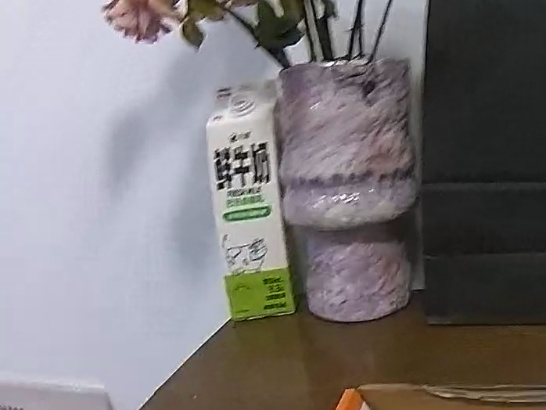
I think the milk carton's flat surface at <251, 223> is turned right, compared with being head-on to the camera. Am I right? no
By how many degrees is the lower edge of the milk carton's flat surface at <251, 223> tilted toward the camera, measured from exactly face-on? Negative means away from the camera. -11
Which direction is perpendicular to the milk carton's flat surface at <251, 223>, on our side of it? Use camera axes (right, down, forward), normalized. (-0.21, 0.16, -0.96)
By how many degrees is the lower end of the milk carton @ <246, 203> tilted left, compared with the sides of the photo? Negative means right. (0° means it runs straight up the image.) -7
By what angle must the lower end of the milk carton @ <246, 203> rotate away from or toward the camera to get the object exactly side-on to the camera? turn it 7 deg toward the camera
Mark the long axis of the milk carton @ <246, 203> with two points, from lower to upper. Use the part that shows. <265, 319> and <236, 86>
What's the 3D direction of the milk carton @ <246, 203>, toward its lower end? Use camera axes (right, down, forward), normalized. (0.15, 0.98, 0.13)
